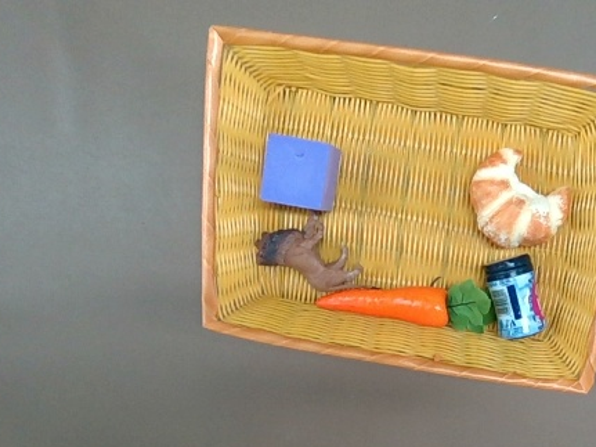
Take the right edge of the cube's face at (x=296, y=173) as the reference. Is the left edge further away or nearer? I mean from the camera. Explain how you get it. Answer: Normal (right, down, forward): [-0.21, -0.07, -0.98]
Result: Further away
